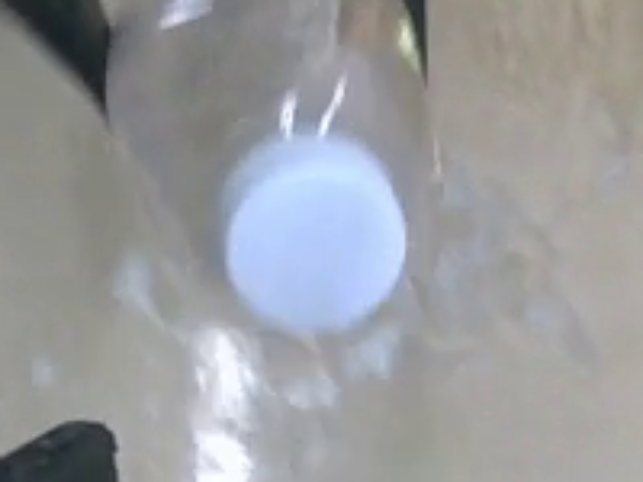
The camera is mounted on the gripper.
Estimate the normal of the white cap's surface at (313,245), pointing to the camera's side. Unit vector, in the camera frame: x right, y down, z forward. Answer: (0.20, 0.42, -0.89)
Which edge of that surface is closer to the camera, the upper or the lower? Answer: Upper.
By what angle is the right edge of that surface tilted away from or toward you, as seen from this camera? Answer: Away by 12 degrees.
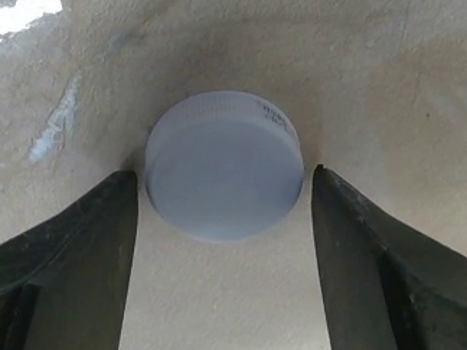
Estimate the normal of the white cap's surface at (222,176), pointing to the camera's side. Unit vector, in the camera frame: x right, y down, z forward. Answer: (0.07, 0.54, -0.84)
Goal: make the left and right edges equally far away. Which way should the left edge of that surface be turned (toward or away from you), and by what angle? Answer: Turn it away from me by 4 degrees.
